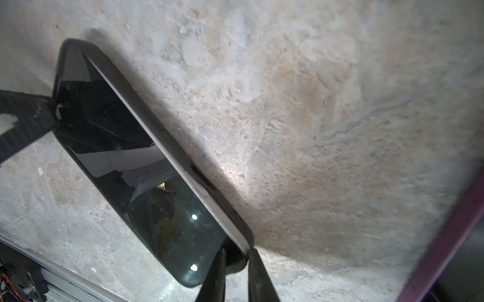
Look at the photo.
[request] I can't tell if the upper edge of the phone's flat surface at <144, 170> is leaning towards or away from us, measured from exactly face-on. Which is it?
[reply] towards us
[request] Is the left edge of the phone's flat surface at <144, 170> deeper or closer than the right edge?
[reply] deeper
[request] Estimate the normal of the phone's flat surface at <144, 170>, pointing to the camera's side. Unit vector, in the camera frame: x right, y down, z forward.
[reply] x=-0.28, y=0.28, z=-0.92
